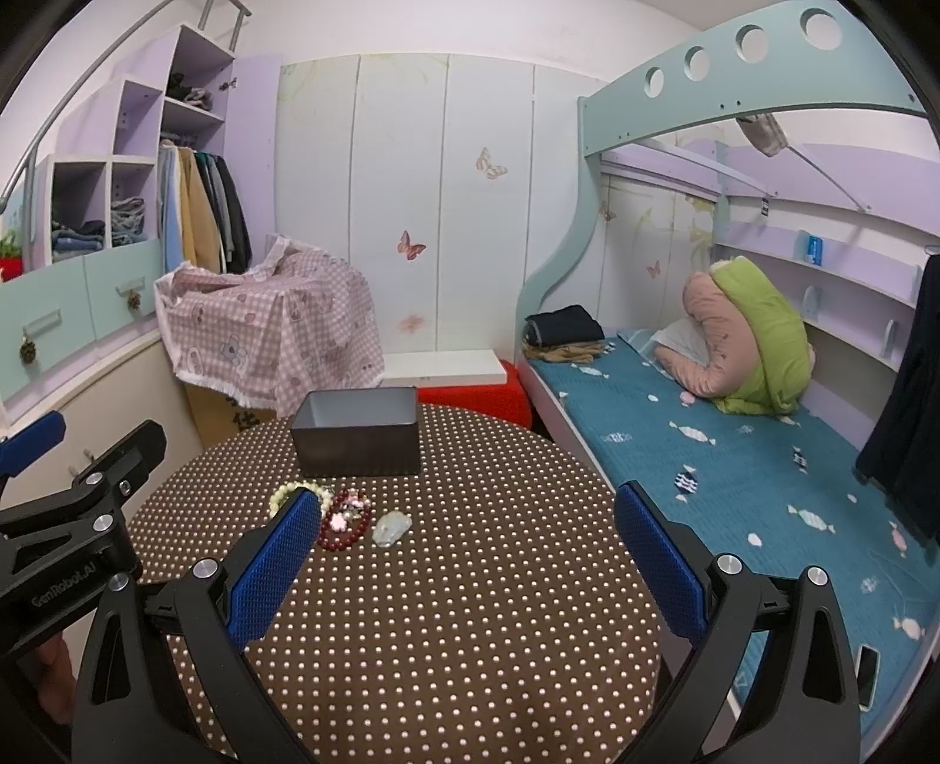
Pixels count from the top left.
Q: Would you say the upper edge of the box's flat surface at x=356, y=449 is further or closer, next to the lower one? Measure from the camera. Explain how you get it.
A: Normal (right, down, forward): (0.15, 0.40, -0.90)
Result: Closer
